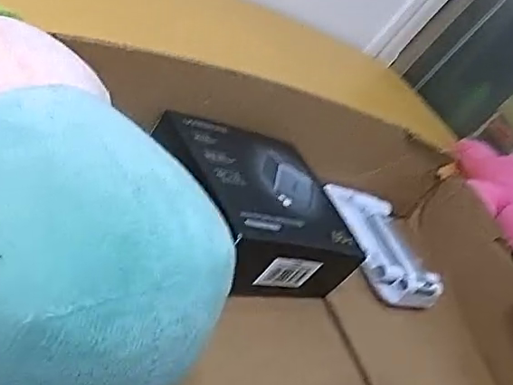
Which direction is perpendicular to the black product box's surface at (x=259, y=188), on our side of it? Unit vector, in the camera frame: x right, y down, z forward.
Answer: x=0.56, y=-0.68, z=-0.47
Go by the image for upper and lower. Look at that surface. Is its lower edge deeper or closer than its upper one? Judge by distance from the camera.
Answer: Closer
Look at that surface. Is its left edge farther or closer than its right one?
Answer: Closer
